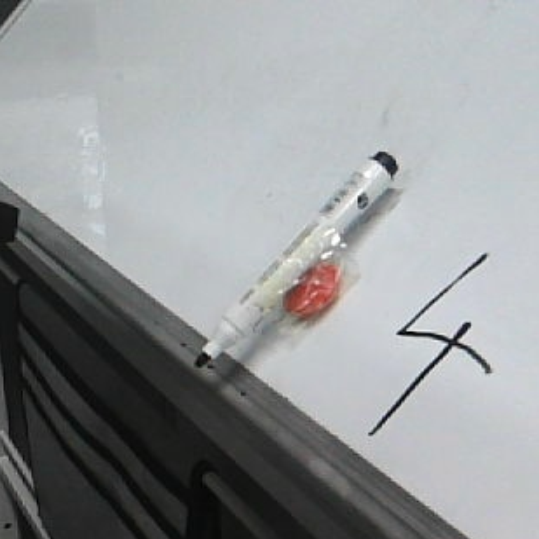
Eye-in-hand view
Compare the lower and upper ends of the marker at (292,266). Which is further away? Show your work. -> Ends: upper (392,157); lower (199,368)
Axis, lower to upper (right, down, forward): x=0.67, y=-0.73, z=0.14
Result: upper
